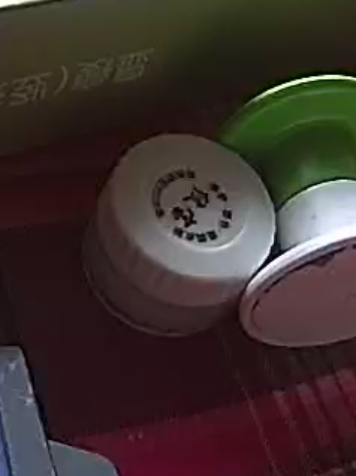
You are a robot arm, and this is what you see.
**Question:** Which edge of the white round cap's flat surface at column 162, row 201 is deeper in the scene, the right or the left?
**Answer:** right

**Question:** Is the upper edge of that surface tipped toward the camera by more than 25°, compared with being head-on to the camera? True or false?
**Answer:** false

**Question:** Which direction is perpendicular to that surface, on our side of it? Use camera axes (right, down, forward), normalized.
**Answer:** (0.29, -0.52, -0.80)

